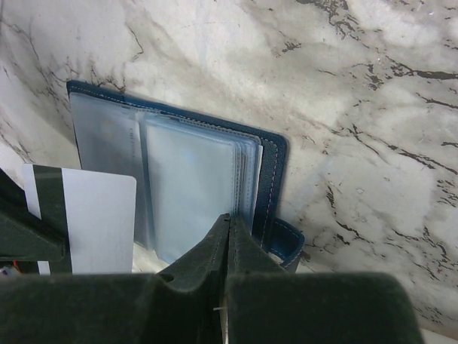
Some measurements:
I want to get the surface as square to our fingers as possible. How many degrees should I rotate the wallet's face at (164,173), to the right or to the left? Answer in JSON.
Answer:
{"turn": "right", "degrees": 33}
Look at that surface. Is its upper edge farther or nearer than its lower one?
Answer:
nearer
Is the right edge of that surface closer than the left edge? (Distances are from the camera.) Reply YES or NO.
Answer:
YES
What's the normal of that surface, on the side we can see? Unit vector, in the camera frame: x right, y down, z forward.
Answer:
x=-0.55, y=0.31, z=-0.78
